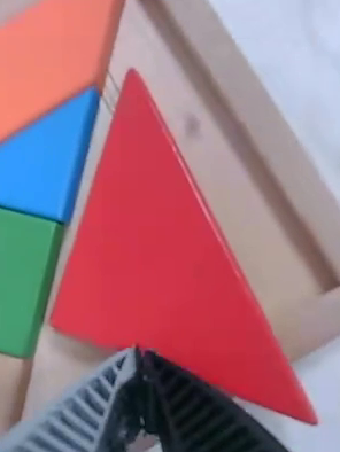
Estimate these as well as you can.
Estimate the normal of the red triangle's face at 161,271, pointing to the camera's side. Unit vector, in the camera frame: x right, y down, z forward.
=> [-0.19, -0.11, -0.98]
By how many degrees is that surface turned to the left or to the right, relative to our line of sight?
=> 12 degrees left
